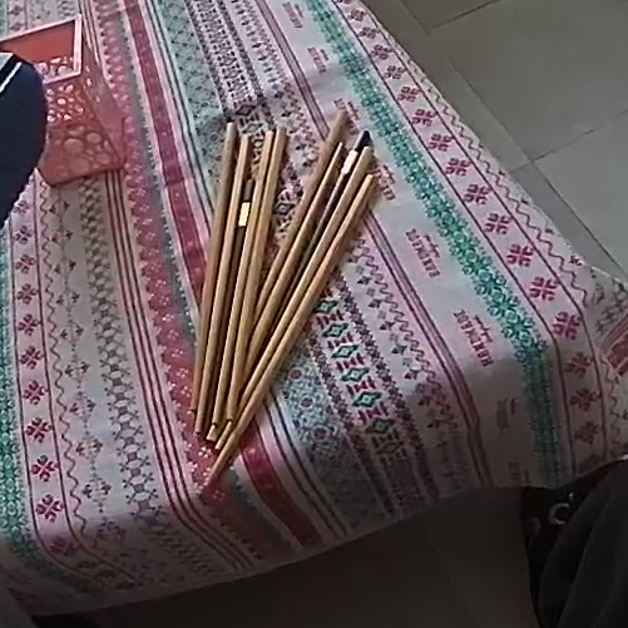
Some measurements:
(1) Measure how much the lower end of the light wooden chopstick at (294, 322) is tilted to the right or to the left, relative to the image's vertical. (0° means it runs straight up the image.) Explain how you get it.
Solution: Ends: lower (206, 482); upper (377, 156)
Result: left by 28 deg
